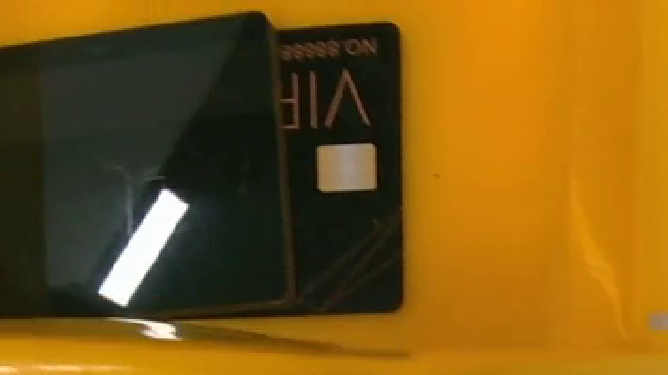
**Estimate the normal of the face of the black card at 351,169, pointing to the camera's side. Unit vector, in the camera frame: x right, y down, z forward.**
x=-0.12, y=-0.24, z=-0.96

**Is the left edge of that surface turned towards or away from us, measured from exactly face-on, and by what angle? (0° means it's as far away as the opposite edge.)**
6 degrees away

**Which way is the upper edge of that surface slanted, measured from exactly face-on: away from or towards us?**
Away

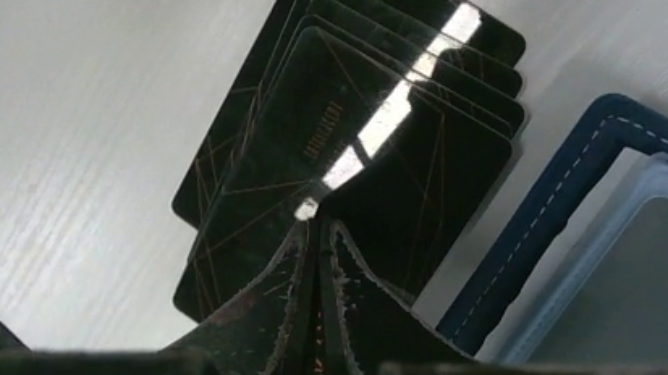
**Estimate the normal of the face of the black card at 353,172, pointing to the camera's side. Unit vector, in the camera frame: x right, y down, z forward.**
x=-0.30, y=0.27, z=-0.91

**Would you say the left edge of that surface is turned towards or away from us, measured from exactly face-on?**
Away

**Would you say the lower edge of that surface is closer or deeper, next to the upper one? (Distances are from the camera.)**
Deeper

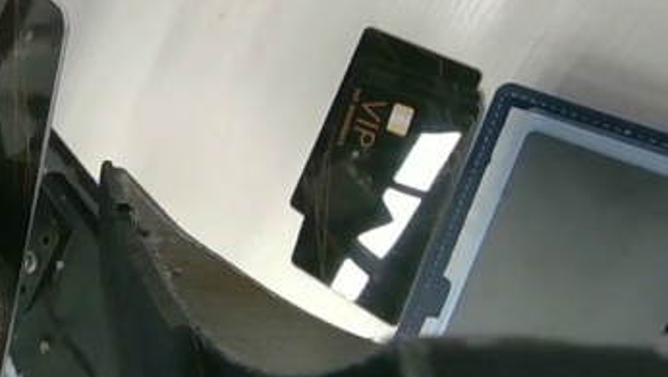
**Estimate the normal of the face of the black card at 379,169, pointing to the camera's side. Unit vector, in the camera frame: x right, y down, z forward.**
x=-0.60, y=-0.05, z=-0.80

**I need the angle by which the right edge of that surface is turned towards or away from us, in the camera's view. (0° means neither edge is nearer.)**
34 degrees towards

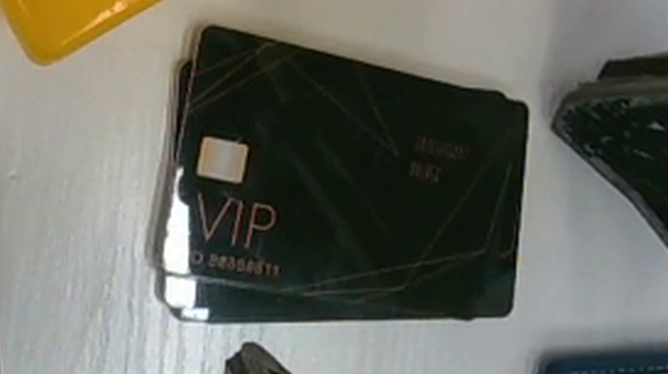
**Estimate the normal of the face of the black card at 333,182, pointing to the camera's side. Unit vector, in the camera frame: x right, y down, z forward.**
x=0.52, y=0.06, z=-0.85

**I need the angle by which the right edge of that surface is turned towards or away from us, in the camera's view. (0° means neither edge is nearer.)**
32 degrees away

